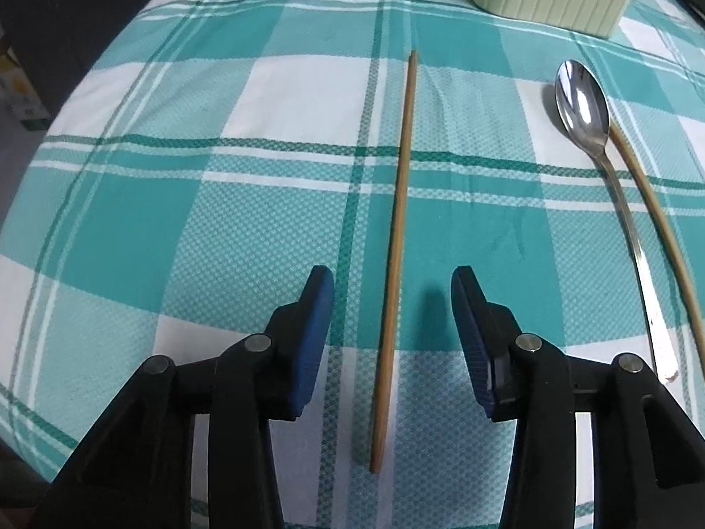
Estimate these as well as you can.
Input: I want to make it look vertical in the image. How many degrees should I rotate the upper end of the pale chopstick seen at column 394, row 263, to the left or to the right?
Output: Turn it 5° left.
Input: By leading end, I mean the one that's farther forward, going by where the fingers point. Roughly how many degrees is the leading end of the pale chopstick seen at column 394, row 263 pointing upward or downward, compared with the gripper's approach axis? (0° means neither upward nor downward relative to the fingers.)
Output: 42° up.
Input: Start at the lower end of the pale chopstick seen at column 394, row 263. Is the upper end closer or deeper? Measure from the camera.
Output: Deeper.
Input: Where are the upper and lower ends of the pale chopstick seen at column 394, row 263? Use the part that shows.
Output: column 412, row 49 and column 374, row 473
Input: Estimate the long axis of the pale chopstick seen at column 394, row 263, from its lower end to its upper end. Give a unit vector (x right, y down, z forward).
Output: x=0.14, y=-0.93, z=0.34
